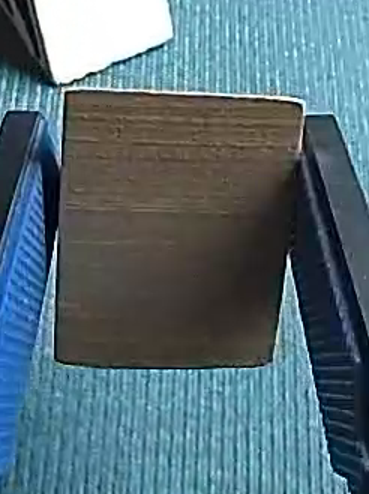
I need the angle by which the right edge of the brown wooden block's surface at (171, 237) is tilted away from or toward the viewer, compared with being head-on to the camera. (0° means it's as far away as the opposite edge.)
away by 3 degrees
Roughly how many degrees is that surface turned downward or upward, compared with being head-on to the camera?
down by 26 degrees
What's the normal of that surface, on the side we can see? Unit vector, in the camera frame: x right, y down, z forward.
[0.05, 0.44, -0.89]
